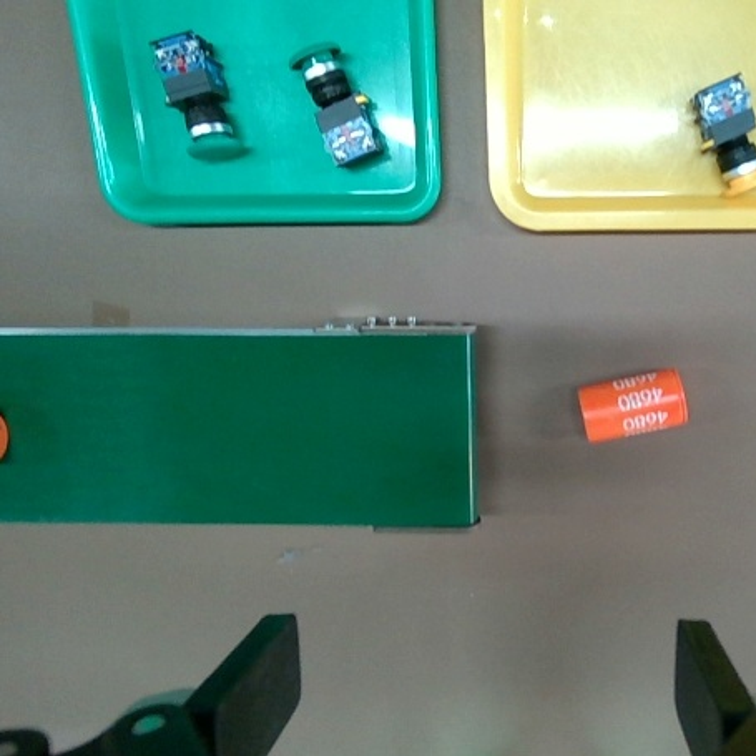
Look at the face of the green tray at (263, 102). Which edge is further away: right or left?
Left.
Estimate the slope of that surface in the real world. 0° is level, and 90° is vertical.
1°.
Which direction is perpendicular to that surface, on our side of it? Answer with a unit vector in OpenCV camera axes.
[-0.24, 0.22, -0.95]
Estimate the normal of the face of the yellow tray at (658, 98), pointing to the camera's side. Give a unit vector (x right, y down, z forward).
[-0.24, 0.24, -0.94]
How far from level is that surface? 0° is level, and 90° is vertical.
0°.
